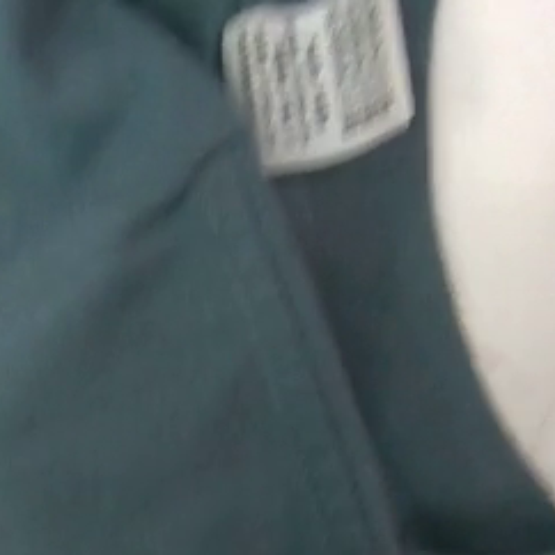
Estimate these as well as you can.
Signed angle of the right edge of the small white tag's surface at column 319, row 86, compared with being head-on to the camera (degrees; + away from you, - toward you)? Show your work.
Normal (right, down, forward): x=0.09, y=-0.09, z=-0.99
Result: 7
